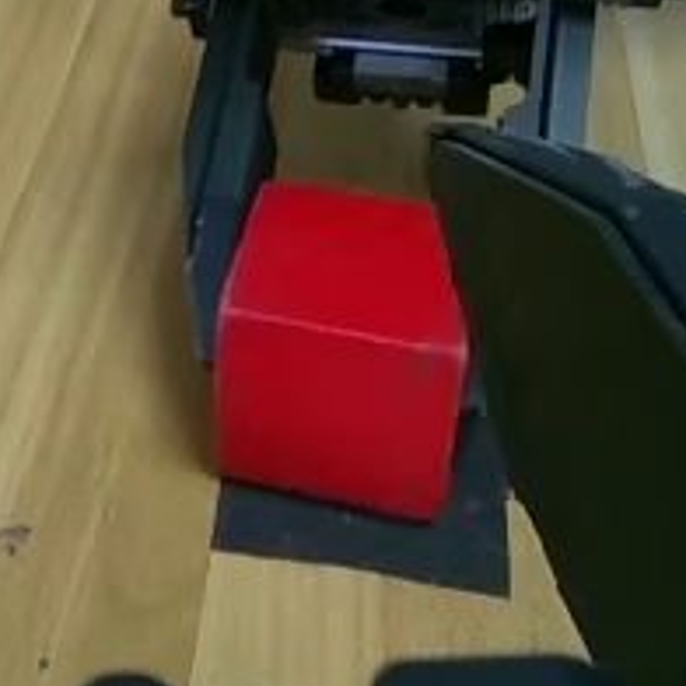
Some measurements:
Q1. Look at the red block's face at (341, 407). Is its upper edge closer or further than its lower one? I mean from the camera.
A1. closer

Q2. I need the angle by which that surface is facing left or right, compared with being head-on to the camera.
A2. 12 degrees left

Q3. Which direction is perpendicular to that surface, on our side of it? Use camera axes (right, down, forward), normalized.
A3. (-0.16, 0.61, -0.78)

